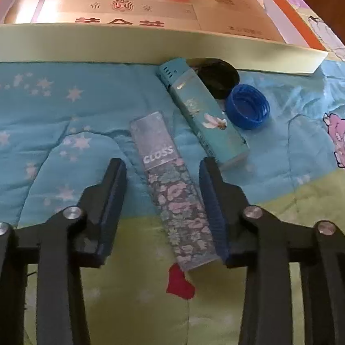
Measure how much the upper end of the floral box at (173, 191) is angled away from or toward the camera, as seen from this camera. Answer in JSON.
{"direction": "away", "degrees": 20}
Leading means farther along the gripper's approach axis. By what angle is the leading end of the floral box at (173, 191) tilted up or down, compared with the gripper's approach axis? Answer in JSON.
{"direction": "up", "degrees": 34}
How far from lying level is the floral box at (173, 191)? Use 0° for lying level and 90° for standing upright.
6 degrees.
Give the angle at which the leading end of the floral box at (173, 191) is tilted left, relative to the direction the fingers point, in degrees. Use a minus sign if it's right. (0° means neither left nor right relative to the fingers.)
23
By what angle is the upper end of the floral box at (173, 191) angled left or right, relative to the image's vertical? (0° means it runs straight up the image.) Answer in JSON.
{"direction": "left", "degrees": 22}
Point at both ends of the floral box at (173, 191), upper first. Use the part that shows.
(144, 116) and (203, 265)
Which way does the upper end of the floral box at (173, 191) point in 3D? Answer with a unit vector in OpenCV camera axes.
(-0.35, -0.86, 0.37)
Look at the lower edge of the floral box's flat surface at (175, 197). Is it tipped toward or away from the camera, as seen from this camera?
Toward.
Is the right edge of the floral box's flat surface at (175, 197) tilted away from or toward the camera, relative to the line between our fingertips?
Toward.
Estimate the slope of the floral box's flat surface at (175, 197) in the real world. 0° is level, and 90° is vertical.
23 degrees.
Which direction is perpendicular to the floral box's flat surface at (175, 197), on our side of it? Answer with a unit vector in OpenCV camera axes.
(-0.15, -0.34, -0.93)
